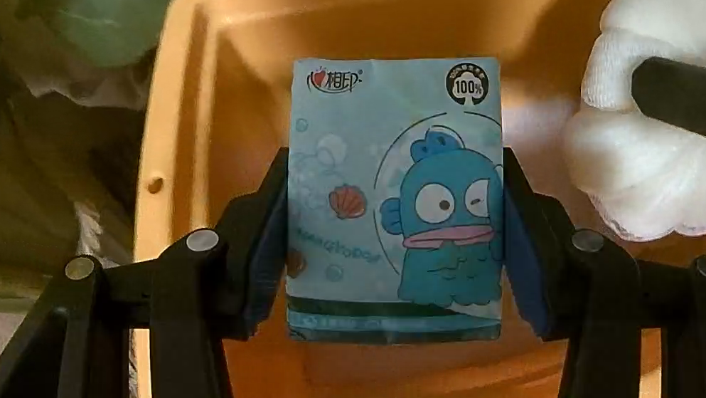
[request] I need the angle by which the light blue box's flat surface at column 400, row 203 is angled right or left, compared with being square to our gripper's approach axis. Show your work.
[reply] Normal (right, down, forward): (-0.08, 0.06, -1.00)
Fingers: (0.07, -0.58, 0.81)
Result: 0 deg
